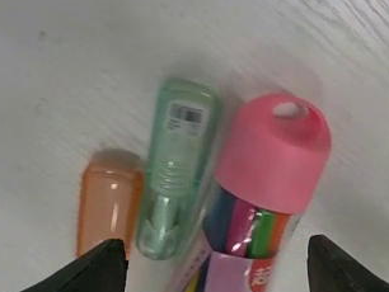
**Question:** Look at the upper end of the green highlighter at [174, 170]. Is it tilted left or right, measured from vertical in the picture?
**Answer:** right

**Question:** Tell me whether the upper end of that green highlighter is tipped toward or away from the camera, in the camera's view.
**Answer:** toward

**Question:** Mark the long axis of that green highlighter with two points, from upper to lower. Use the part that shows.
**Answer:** [195, 81] and [154, 259]

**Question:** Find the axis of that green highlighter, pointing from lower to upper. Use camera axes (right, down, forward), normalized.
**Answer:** (0.22, -0.90, -0.37)

